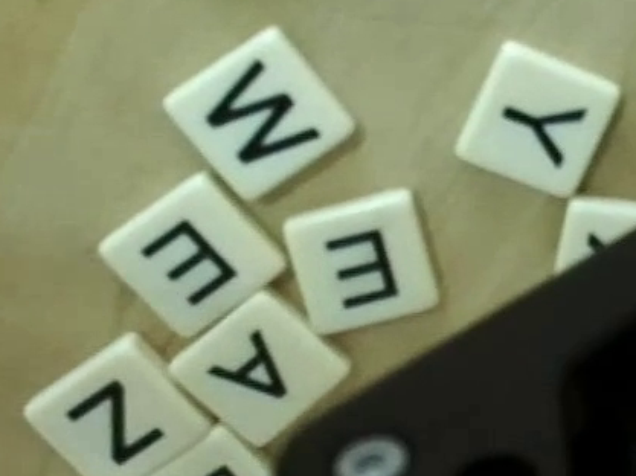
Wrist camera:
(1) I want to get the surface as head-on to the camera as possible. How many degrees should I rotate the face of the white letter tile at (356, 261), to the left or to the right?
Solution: turn it 8° to the right
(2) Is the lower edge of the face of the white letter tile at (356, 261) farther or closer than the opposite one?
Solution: farther
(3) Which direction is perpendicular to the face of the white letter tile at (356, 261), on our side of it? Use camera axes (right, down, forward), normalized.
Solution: [-0.15, 0.39, -0.91]
